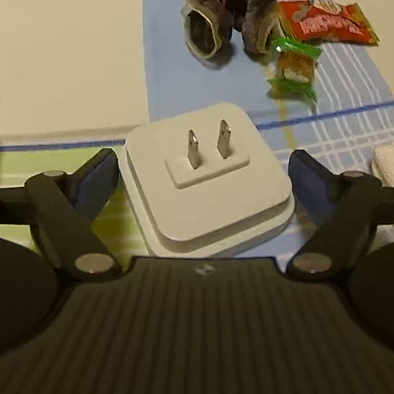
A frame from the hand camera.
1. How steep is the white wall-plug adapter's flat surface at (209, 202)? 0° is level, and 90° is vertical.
5 degrees
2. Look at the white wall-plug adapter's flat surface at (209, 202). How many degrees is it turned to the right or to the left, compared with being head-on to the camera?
Right by 1 degree
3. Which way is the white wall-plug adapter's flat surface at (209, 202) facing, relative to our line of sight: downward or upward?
Up
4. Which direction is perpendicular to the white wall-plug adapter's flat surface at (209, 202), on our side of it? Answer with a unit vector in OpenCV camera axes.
[0.00, -0.35, -0.94]
